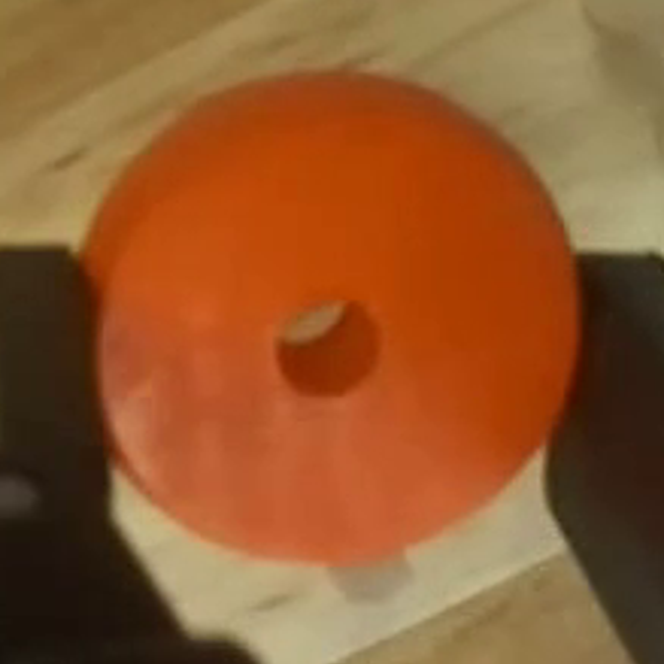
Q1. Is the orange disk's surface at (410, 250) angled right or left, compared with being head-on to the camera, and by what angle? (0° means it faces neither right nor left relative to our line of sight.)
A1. right by 12°

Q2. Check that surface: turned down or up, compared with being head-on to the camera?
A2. down

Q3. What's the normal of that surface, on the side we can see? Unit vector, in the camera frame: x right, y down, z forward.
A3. (0.17, 0.27, -0.95)

